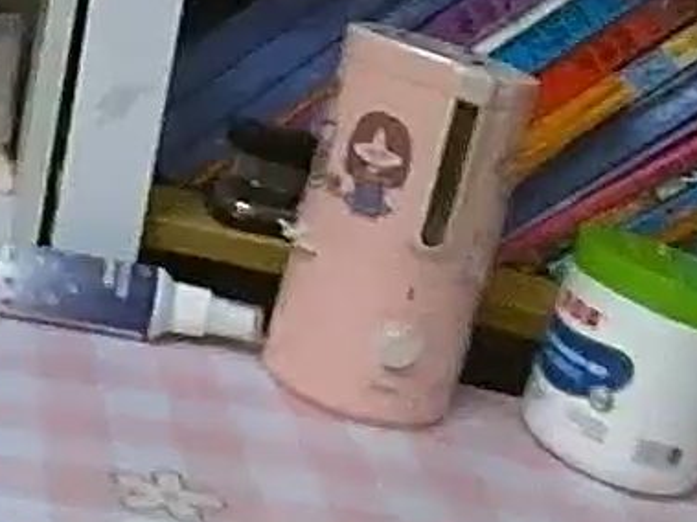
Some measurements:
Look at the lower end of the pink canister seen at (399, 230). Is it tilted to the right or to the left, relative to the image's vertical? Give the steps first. Ends: lower (350, 418); upper (444, 43)
Result: Left
